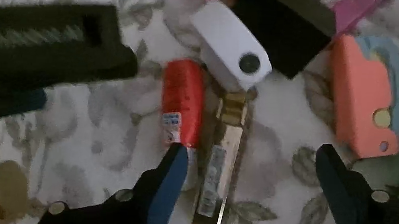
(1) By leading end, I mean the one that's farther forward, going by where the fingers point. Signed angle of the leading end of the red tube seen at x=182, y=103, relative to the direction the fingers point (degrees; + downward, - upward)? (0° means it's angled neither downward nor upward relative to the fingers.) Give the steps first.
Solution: Ends: upper x=185, y=59; lower x=181, y=148
Axis, lower to upper (right, down, forward): [0.02, -0.98, 0.17]
Fingers: [0.19, -0.37, 0.91]
Result: -58
